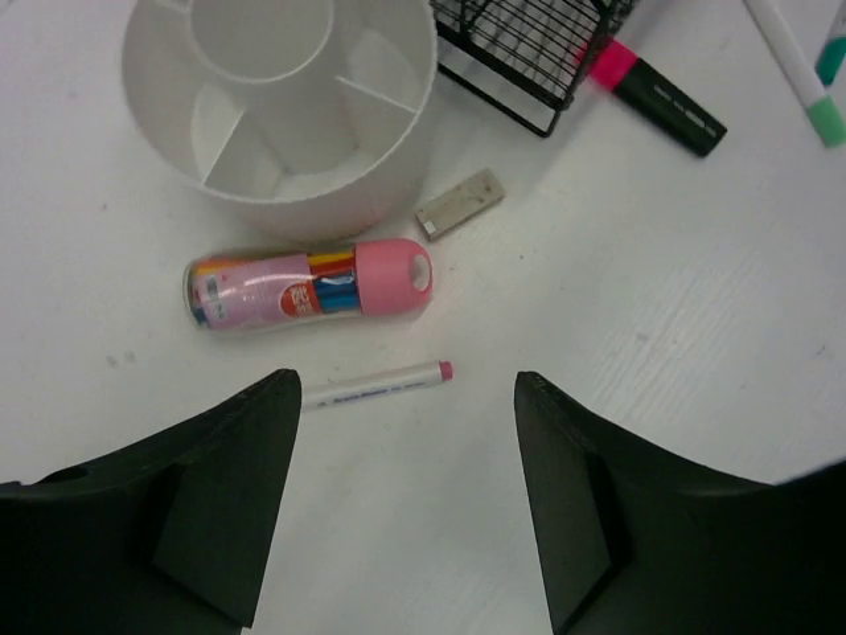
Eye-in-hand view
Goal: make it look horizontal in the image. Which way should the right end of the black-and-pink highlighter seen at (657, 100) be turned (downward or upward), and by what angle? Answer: Turn it 37 degrees upward
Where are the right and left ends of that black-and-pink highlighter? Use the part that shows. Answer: (716, 144) and (599, 56)
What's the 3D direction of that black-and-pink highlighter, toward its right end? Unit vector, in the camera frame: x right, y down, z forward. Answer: x=0.78, y=0.62, z=-0.07
